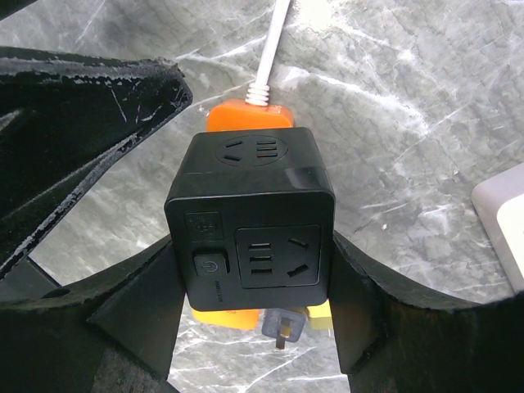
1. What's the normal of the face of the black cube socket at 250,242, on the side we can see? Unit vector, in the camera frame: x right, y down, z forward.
(0.00, 0.50, -0.87)
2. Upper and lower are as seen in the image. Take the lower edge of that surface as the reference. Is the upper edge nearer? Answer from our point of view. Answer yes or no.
yes
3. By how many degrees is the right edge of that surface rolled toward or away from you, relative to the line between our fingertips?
away from me by 2 degrees
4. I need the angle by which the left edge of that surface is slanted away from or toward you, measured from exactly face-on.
away from me by 2 degrees
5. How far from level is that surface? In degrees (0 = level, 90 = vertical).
10 degrees
